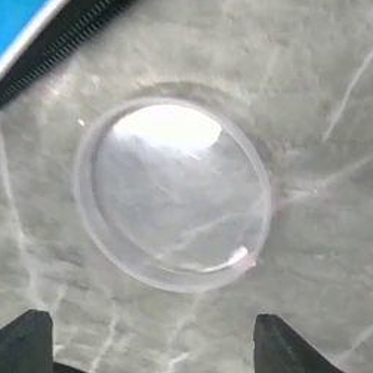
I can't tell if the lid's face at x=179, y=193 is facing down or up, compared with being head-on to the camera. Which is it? down
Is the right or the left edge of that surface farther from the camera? left
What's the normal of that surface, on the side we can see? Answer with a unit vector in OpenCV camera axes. [-0.33, 0.39, -0.86]
